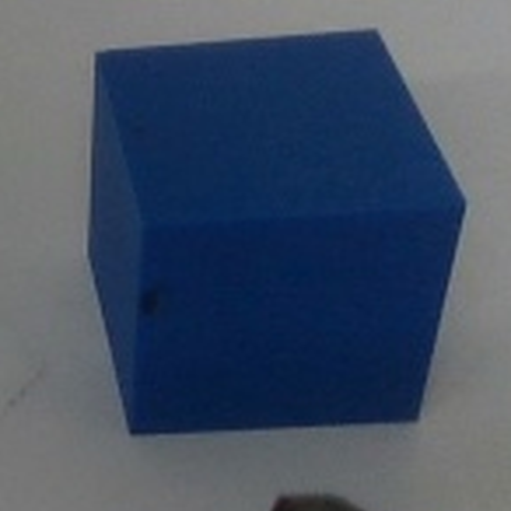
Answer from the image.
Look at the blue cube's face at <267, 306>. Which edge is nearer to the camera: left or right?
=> left
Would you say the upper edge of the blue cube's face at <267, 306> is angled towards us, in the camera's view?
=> yes
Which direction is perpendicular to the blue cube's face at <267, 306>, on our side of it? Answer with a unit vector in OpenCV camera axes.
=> (0.19, 0.66, -0.72)
